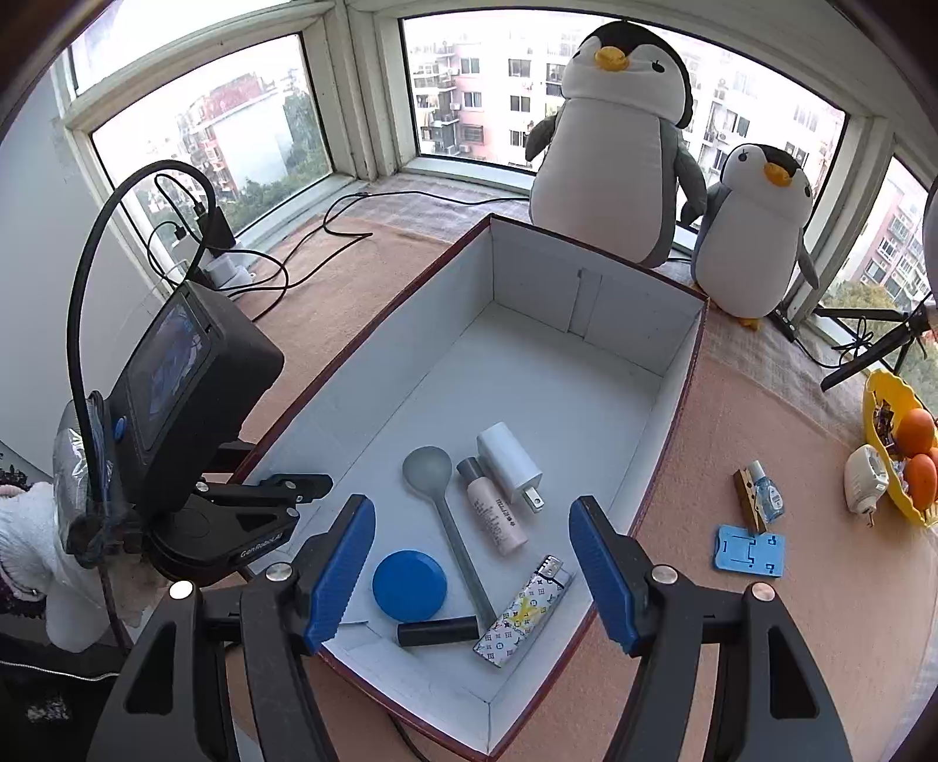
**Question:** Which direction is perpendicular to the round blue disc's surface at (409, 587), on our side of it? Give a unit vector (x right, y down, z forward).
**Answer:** [-0.09, -0.57, -0.81]

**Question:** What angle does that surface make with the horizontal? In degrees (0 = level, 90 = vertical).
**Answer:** 3 degrees.

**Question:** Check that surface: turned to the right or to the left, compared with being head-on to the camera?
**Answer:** Left.

